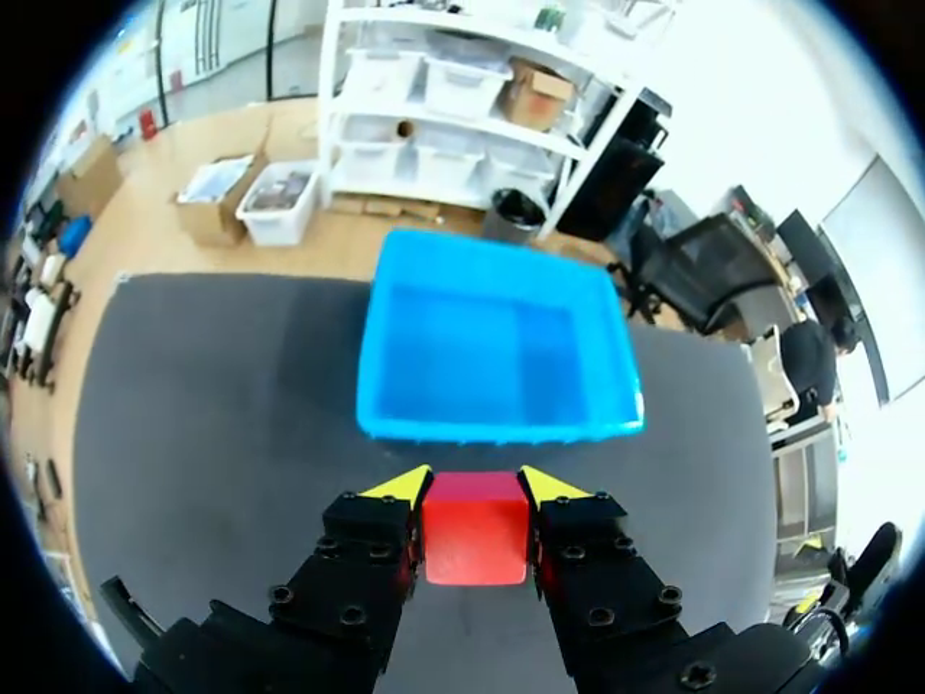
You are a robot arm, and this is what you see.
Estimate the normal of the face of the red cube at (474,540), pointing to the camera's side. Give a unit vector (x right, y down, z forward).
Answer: x=0.00, y=-0.16, z=-0.99
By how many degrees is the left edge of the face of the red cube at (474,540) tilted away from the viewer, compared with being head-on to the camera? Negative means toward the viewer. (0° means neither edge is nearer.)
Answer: -3
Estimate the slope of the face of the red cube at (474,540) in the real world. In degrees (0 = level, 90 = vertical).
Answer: 22°
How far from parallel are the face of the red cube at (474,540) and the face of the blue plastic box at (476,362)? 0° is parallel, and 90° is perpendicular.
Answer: 21°
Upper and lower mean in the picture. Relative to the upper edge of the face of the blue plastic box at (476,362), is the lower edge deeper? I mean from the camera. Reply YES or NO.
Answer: NO
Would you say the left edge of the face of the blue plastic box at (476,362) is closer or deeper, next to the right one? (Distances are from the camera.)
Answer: Closer
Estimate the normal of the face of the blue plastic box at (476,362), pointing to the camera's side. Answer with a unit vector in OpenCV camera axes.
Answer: x=0.25, y=-0.40, z=-0.88
